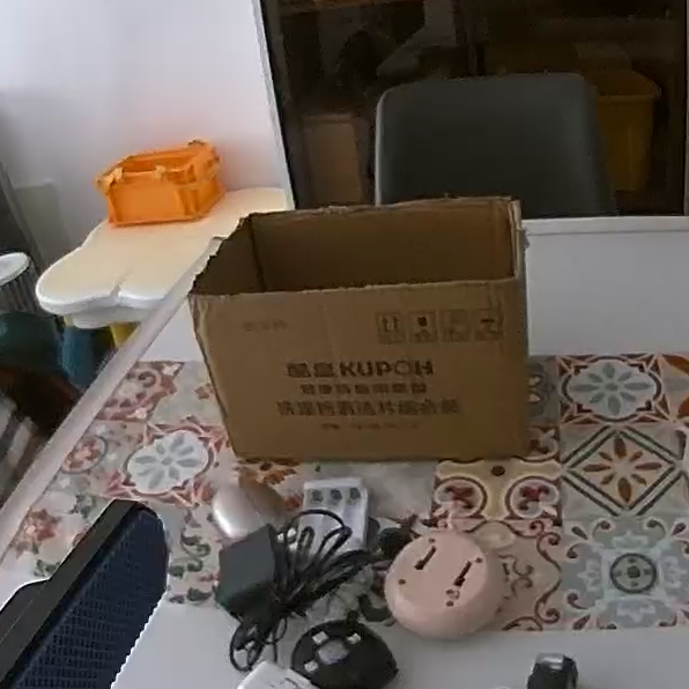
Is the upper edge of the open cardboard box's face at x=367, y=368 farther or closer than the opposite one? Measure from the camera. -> closer
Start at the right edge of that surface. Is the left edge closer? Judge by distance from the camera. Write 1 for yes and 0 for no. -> 0
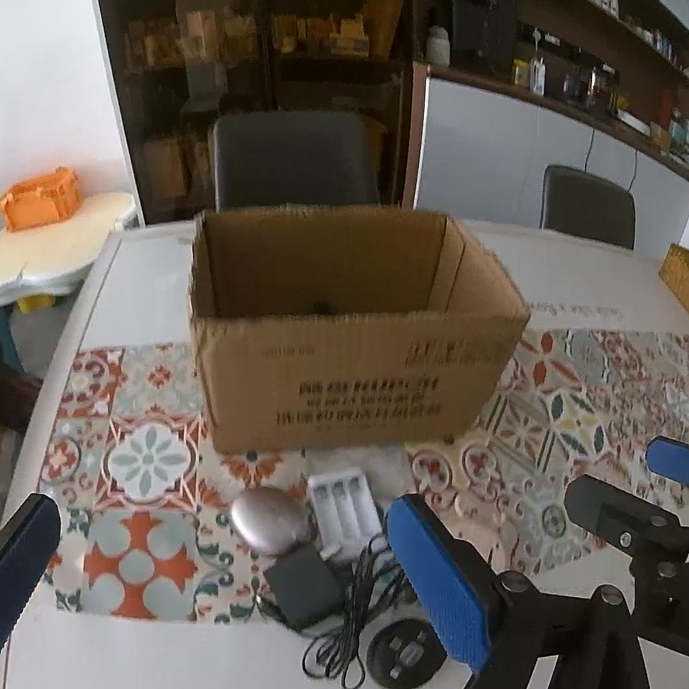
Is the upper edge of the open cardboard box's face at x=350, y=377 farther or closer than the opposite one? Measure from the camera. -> closer
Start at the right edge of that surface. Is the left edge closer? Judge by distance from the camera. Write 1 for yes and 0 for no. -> 1
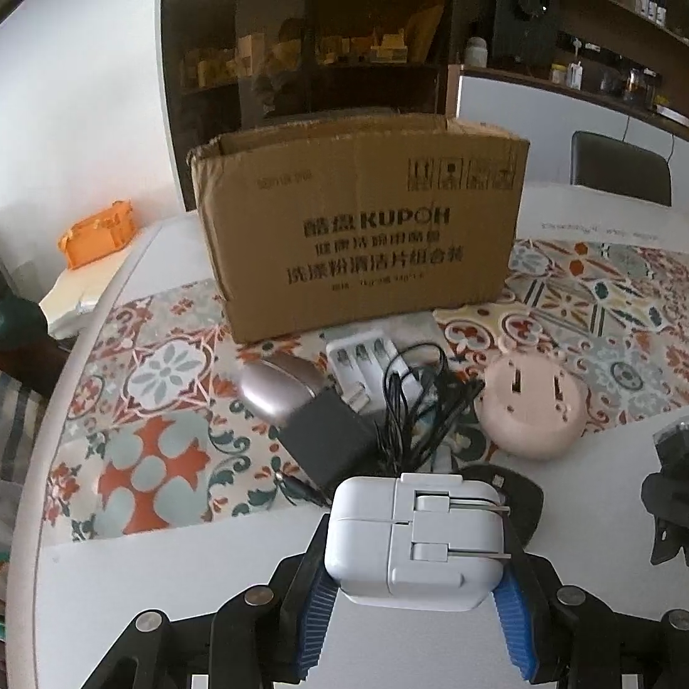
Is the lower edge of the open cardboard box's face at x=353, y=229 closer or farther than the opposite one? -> farther
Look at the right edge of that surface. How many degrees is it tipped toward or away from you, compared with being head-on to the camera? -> 12° away from me
